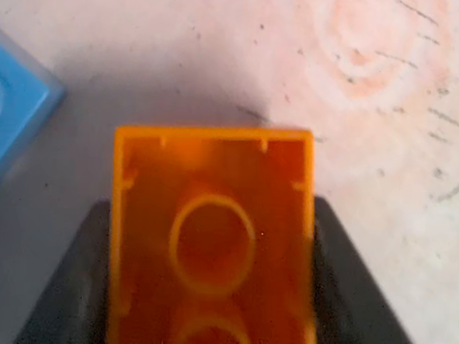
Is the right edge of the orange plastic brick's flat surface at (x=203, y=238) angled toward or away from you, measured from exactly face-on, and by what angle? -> 4° away
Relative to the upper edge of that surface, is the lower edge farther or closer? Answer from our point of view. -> farther
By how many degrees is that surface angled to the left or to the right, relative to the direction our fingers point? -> 7° right
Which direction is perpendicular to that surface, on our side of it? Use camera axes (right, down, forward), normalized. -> [0.12, 0.15, -0.98]
